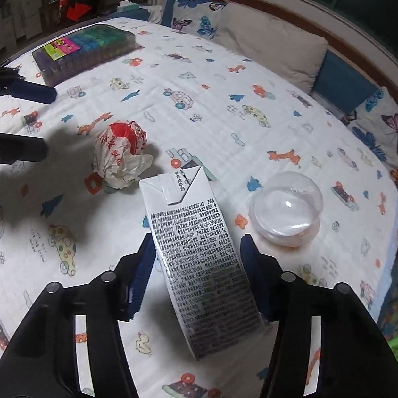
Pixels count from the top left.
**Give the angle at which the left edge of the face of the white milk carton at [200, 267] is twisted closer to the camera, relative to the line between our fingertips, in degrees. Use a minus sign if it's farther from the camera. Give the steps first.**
Normal (right, down, forward): x=0.13, y=-0.37, z=-0.92
Line between the fingertips: x=1.00, y=0.00, z=0.01
Result: 7

